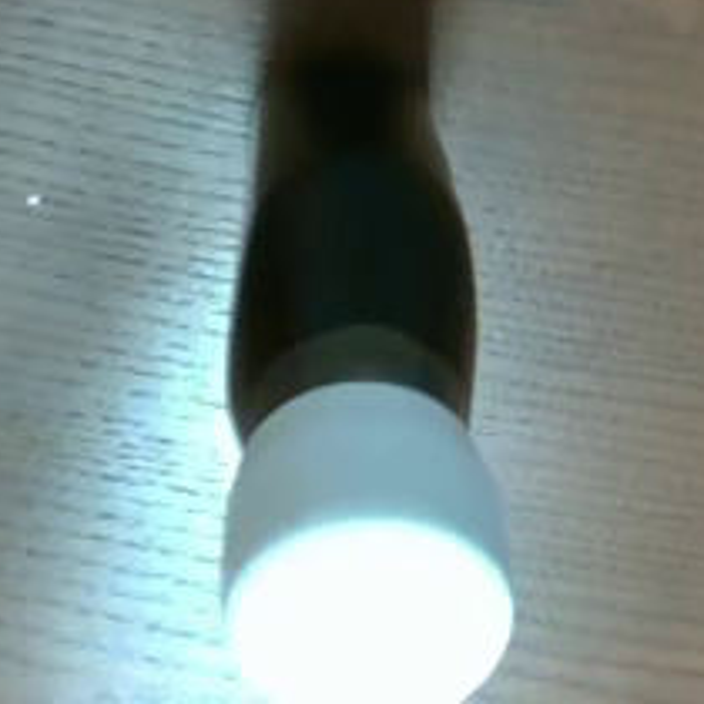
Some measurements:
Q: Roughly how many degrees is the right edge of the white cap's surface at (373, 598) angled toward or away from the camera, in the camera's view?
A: 5 degrees away from the camera
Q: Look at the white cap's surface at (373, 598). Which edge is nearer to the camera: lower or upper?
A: the upper edge
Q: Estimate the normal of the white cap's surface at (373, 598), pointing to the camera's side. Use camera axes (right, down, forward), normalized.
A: [0.05, 0.54, -0.84]
